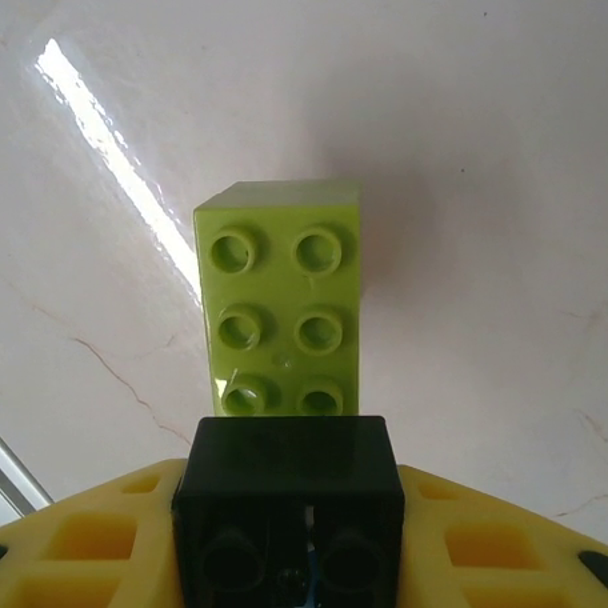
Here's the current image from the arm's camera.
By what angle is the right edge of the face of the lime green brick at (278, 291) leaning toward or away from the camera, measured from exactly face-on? 6° toward
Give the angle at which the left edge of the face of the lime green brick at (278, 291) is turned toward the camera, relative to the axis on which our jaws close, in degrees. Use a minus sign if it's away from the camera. -5
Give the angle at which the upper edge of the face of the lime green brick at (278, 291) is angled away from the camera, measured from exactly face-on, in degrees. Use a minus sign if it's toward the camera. -13
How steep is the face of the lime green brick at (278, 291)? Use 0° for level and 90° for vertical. 8°
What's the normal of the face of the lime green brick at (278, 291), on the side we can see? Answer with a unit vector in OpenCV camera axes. x=-0.05, y=0.24, z=-0.97
